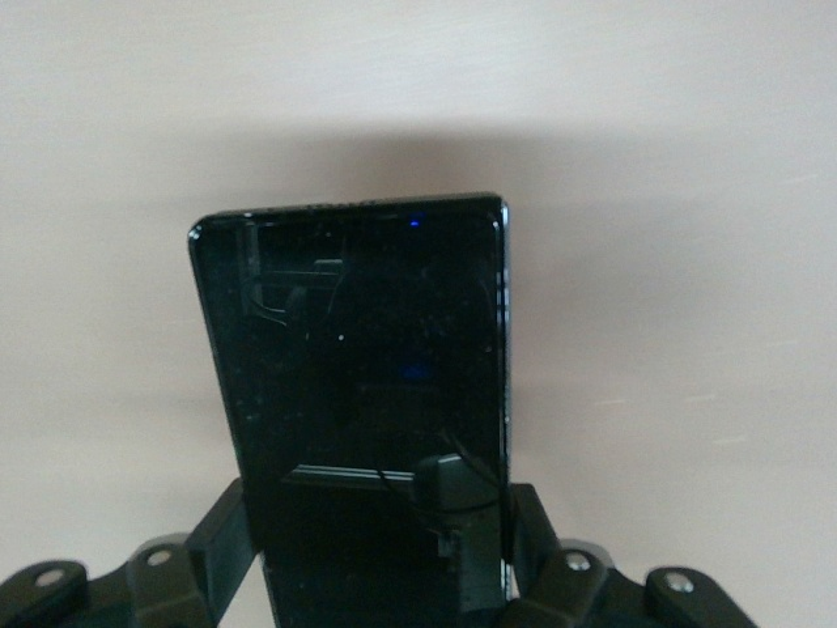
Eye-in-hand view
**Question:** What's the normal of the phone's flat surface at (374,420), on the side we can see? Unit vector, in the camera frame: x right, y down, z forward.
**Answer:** (-0.08, 0.31, -0.95)

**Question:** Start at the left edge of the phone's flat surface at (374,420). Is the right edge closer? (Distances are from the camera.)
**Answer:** Yes.

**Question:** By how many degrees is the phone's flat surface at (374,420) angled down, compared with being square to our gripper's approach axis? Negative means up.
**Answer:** 12

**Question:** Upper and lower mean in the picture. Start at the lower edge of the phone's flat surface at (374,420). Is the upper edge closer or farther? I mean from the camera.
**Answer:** Closer.

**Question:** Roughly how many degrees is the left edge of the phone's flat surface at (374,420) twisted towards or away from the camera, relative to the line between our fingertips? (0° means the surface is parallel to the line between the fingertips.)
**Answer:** Away by 5 degrees.

